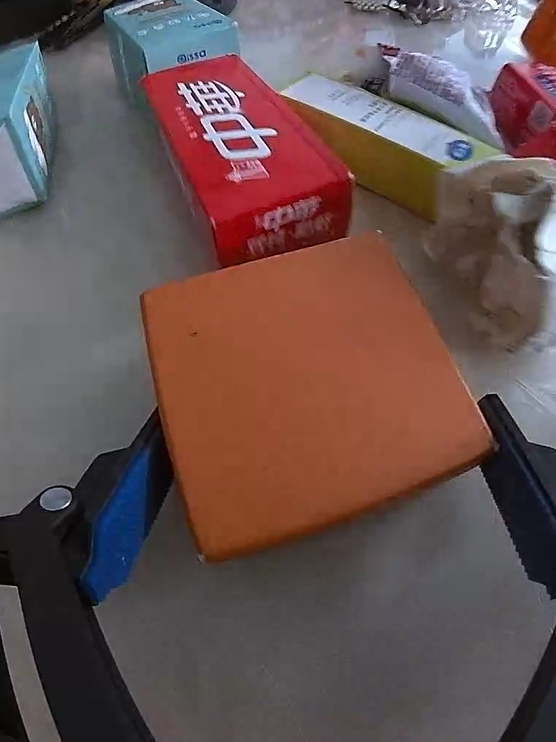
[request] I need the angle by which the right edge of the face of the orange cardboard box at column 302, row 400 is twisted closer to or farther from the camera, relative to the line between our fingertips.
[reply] farther by 5°
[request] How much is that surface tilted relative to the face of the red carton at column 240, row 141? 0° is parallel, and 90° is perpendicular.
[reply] 1°
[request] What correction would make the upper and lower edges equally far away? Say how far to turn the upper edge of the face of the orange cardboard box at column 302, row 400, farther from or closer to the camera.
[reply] turn it closer to the camera by 23°
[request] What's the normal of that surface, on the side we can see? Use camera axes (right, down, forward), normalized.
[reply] x=0.01, y=-0.45, z=-0.89
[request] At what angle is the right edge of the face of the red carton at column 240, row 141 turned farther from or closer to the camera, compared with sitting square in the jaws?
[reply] farther by 5°
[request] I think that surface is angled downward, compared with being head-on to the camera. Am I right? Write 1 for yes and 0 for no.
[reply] 0
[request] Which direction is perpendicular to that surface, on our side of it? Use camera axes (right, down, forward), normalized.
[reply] x=0.01, y=-0.42, z=-0.91
